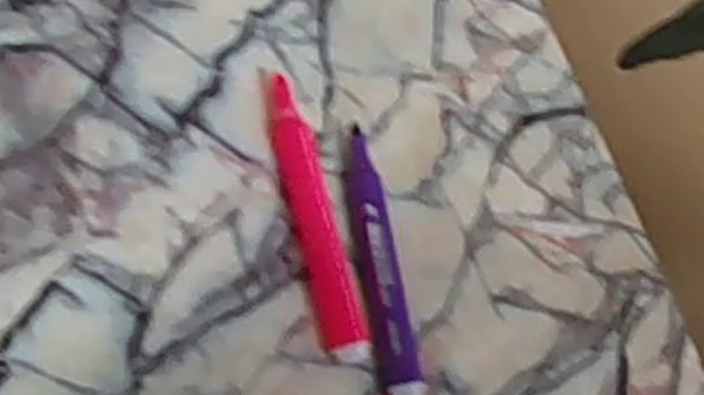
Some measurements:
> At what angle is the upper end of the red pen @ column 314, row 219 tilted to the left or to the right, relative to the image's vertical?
Left by 16 degrees.
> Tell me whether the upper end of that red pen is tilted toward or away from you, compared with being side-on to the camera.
Away.
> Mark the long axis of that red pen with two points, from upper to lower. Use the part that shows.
column 274, row 72 and column 356, row 365
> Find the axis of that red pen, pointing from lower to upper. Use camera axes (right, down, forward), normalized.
(-0.27, -0.95, 0.18)
